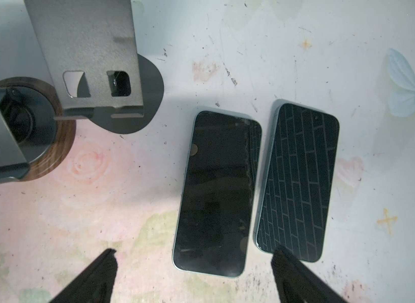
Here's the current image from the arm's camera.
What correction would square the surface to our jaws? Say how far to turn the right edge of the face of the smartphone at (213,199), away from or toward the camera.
turn it 4° toward the camera
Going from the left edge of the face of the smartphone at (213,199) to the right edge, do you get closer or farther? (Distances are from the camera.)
farther
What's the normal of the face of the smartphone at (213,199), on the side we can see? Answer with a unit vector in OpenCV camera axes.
[0.17, -0.12, -0.98]
